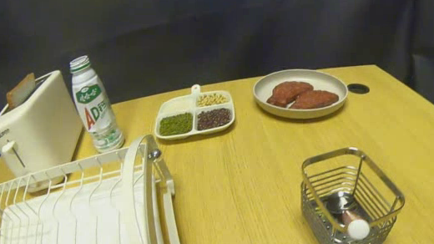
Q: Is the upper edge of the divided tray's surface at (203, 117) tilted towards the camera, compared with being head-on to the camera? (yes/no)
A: no
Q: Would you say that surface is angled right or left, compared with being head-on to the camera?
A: left
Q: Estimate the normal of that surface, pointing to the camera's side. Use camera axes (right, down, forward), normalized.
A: [-0.15, -0.80, -0.59]
